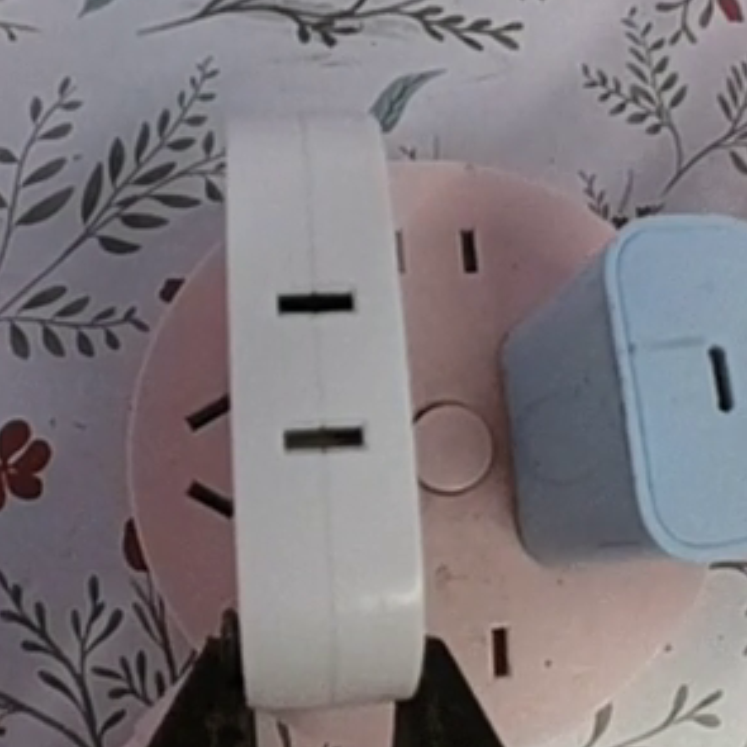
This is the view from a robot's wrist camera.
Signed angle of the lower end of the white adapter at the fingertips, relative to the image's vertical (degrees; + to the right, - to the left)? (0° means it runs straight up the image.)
2
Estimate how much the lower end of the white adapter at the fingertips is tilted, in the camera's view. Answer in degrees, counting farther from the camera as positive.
-11
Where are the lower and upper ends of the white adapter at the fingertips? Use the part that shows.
(337, 707) and (315, 117)
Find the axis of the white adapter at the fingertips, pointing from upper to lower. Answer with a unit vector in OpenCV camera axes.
(0.05, 0.97, -0.22)
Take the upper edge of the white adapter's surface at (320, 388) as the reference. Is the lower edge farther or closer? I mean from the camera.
closer
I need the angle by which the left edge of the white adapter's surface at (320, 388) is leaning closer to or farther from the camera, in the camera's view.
closer by 2°
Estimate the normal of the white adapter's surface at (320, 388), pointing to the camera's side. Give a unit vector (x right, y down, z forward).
(0.09, -0.23, -0.97)
